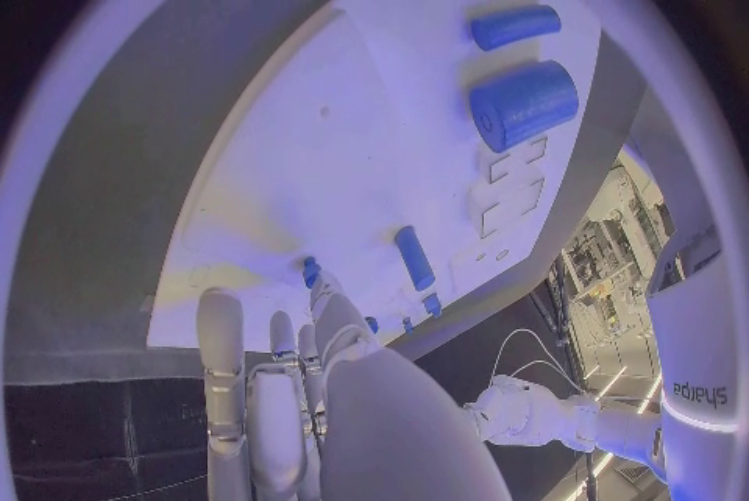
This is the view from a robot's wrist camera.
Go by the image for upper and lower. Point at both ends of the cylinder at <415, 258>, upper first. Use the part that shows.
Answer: <401, 229> and <428, 287>
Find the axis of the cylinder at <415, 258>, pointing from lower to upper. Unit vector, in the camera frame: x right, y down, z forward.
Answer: (-0.36, -0.73, 0.58)
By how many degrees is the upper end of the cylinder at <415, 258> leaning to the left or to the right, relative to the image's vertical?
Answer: Left by 25°
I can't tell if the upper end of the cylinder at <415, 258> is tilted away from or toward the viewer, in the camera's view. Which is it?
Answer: Away
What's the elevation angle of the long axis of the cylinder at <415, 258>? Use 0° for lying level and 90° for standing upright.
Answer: 87°
